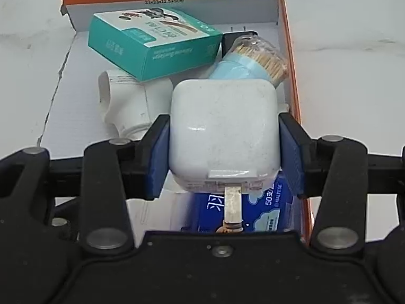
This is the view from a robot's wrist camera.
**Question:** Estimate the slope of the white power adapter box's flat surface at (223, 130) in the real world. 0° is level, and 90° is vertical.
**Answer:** 10°

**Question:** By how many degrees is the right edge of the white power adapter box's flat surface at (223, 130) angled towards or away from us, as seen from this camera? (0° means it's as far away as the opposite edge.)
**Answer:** towards by 2°

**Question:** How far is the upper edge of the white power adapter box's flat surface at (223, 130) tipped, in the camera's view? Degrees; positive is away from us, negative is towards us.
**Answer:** 22

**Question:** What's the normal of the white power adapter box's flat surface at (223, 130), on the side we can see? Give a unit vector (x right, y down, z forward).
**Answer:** (-0.08, -0.32, -0.94)

